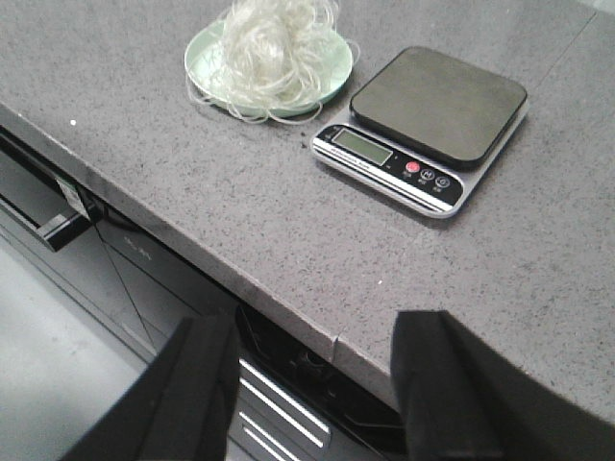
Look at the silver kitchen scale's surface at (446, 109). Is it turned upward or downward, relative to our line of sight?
up

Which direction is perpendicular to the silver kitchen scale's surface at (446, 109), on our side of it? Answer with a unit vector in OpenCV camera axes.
(0.03, -0.60, -0.80)

